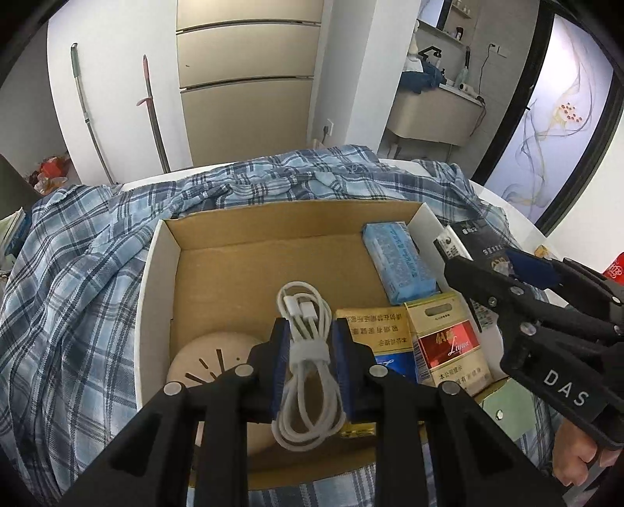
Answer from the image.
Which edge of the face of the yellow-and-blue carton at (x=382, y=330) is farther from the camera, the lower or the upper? The upper edge
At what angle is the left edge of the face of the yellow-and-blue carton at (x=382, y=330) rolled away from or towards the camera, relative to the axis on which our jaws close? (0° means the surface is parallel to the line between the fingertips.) Towards the camera by 3°
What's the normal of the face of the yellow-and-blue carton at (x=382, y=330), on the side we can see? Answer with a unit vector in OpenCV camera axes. [0.07, -0.60, -0.80]
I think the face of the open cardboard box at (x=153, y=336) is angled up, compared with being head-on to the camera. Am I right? Yes
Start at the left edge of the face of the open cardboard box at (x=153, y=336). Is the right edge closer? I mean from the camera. No
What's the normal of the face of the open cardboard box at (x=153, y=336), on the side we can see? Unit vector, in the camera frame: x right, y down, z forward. [0.97, -0.18, 0.14]
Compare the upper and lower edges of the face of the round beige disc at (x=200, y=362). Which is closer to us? The lower edge
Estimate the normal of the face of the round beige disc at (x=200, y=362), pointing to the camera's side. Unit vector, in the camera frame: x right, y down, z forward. [0.26, -0.62, -0.74]
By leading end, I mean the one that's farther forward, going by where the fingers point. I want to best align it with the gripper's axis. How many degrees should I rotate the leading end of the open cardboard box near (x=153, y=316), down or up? Turn it down by 36°
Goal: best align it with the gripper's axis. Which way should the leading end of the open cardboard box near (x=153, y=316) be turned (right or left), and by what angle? Turn it right by 15°
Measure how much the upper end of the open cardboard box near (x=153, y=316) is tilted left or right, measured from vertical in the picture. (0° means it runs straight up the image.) Right by 7°
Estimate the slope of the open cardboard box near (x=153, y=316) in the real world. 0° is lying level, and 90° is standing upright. 7°
